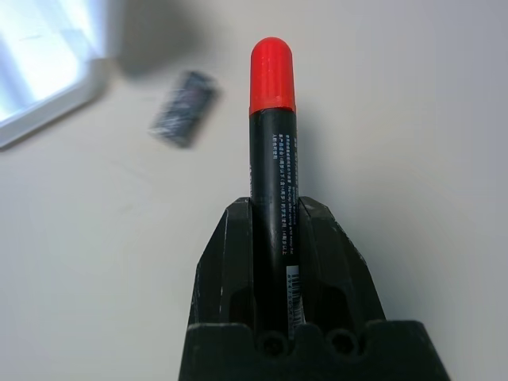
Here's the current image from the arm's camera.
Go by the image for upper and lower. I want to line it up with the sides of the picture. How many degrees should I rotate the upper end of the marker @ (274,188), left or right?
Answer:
Turn it 2° right.
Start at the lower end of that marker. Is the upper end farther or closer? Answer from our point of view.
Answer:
Farther.
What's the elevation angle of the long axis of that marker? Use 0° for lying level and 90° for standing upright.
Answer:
0°.
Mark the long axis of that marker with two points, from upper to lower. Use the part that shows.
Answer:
(268,37) and (280,339)
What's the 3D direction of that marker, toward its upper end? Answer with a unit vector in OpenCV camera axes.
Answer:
x=-0.03, y=-0.99, z=0.13
